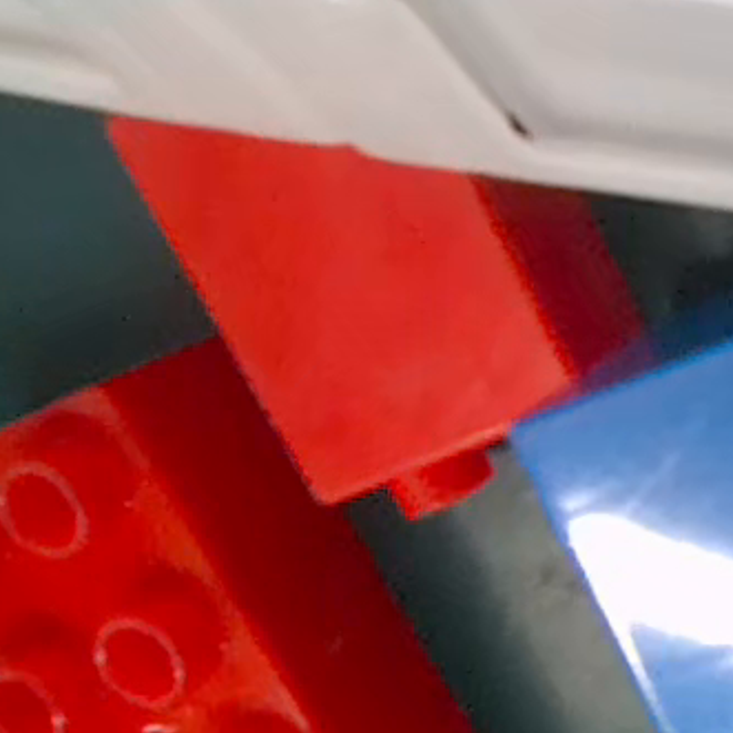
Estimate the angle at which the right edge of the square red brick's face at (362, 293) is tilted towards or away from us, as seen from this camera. towards us by 33 degrees
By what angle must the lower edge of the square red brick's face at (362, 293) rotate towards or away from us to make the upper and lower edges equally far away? turn it towards us by 18 degrees
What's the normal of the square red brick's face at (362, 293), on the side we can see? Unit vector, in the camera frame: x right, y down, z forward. (-0.53, 0.29, -0.80)
